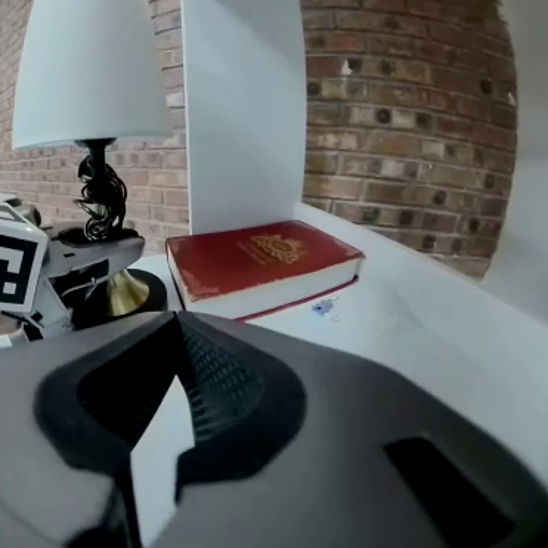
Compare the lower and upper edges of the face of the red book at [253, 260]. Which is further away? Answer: upper
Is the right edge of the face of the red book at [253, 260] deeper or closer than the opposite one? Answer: deeper
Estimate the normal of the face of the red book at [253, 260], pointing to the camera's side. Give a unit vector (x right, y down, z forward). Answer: [0.12, -0.84, -0.53]
